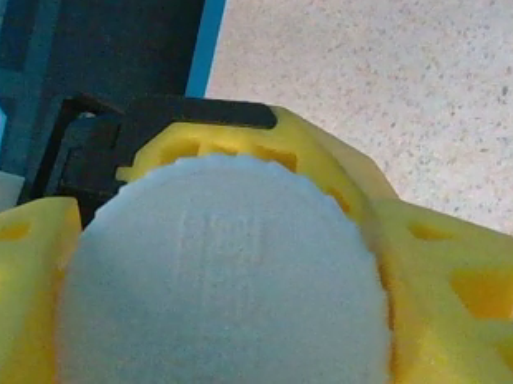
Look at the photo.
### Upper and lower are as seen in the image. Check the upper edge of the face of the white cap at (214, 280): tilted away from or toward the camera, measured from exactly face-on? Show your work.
Normal (right, down, forward): (0.02, -0.30, -0.95)
Result: Away

